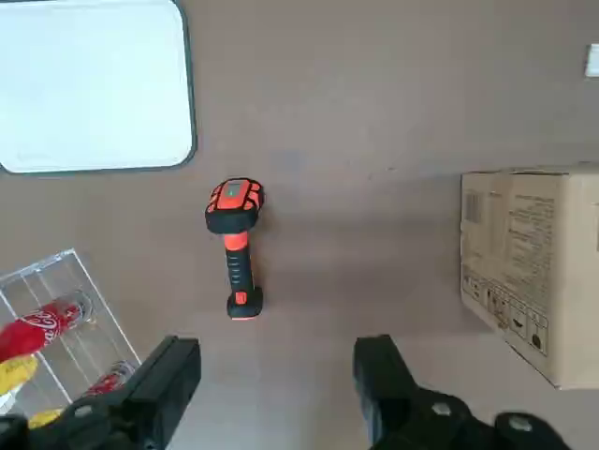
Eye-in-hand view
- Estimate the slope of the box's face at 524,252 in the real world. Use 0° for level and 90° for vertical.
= 90 degrees
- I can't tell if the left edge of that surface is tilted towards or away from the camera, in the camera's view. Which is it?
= Away
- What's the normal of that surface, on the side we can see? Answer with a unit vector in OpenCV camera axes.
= [-1.00, 0.04, 0.05]
